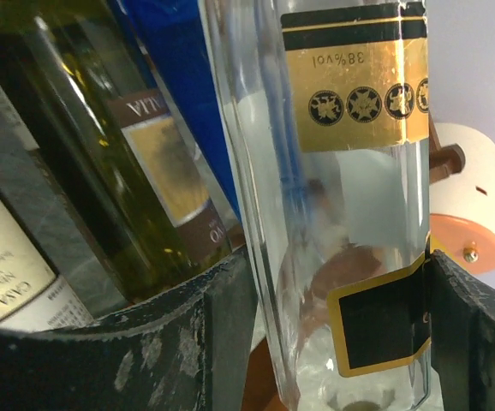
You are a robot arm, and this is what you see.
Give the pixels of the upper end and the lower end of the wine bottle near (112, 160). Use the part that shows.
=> (23, 0) and (179, 282)
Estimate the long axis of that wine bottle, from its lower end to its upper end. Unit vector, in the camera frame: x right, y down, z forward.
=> x=-0.36, y=-0.89, z=-0.27
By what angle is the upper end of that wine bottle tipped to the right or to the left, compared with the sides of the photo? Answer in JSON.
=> {"direction": "left", "degrees": 29}
